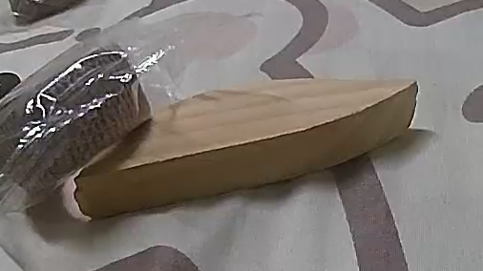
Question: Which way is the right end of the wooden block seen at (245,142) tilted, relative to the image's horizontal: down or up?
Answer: Up

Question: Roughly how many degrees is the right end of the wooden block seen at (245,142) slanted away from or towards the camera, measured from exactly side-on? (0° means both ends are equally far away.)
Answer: 0 degrees

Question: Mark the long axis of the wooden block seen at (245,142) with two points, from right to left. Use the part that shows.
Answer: (419,99) and (74,194)

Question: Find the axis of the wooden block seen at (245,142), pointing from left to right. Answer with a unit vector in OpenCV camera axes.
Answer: (0.97, -0.25, -0.01)

